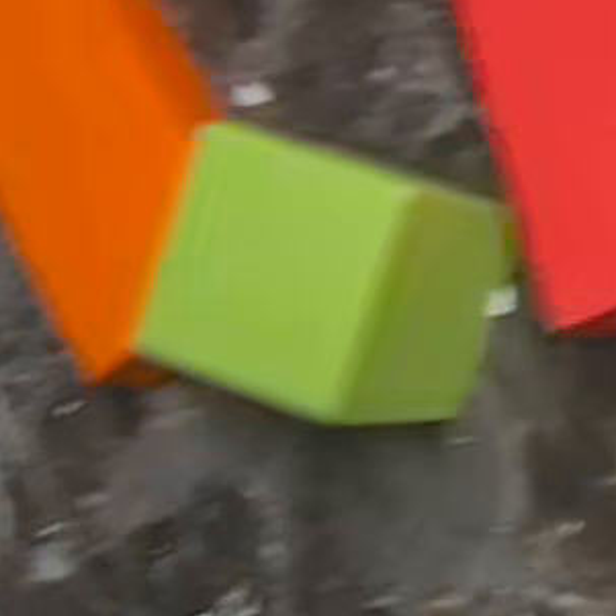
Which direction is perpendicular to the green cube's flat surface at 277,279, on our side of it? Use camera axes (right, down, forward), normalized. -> (-0.58, -0.07, -0.81)
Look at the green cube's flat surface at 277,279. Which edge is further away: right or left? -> the left edge
